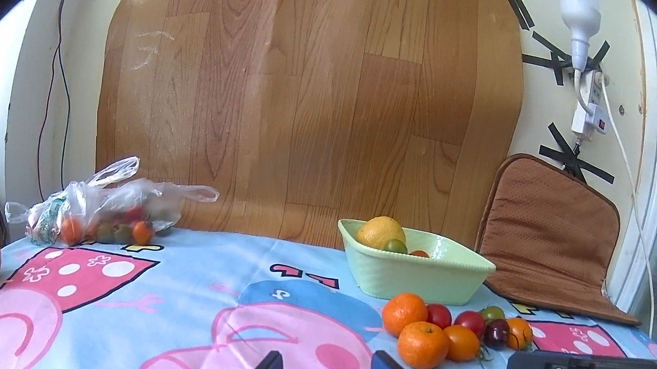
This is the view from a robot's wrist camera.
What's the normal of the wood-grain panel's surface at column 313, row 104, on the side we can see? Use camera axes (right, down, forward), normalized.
x=-0.07, y=0.16, z=-0.98

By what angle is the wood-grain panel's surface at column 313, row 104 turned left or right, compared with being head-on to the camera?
left by 7 degrees

